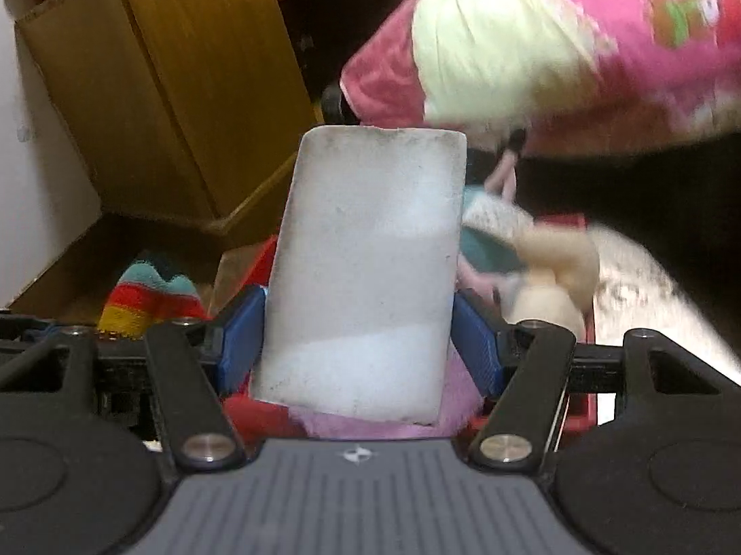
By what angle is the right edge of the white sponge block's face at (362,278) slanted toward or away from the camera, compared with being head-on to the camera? 7 degrees toward
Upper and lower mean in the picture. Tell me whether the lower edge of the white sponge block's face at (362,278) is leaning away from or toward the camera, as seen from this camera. toward
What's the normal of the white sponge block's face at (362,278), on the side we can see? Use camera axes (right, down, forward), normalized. (-0.11, -0.26, -0.96)
